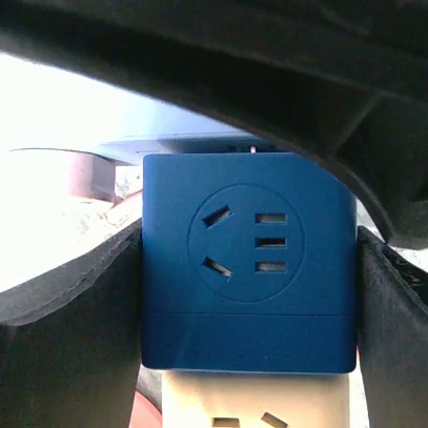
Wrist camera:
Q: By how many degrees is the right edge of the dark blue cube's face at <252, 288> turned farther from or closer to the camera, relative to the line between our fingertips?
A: Closer to the camera by 4 deg.
